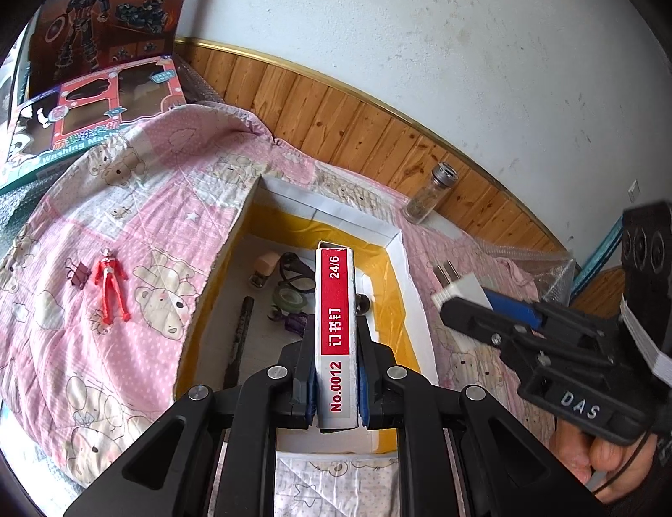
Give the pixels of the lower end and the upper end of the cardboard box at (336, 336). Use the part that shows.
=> (339, 429) and (333, 242)
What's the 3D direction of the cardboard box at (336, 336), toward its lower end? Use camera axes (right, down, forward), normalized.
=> [0.03, 0.95, -0.32]
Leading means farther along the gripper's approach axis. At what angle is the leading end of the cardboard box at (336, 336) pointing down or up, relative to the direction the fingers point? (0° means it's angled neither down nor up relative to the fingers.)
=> Up by 55°.
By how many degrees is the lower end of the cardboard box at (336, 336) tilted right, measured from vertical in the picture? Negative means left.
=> 2
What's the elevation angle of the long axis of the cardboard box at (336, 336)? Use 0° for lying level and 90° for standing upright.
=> 23°.
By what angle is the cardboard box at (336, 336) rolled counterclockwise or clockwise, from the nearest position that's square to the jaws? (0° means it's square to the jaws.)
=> Counterclockwise by 2°.
